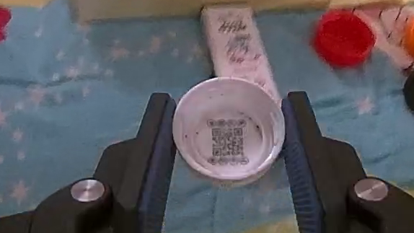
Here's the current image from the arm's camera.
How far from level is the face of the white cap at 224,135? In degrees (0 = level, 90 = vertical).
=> 9 deg
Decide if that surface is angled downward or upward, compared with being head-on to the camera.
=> up
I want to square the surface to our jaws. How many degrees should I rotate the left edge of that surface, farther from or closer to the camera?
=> turn it 12 deg farther from the camera
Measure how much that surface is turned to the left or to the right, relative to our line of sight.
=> 13 deg right
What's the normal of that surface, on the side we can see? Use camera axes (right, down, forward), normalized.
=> x=0.18, y=-0.33, z=-0.93
